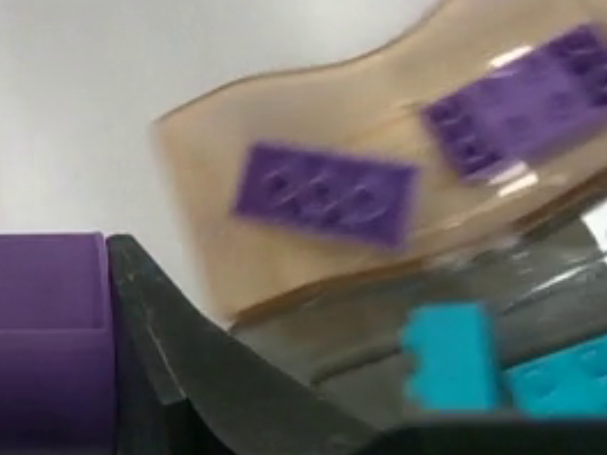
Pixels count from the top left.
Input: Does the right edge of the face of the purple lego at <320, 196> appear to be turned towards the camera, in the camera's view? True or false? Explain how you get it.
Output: Normal (right, down, forward): [-0.27, -0.21, -0.94]
Result: True.
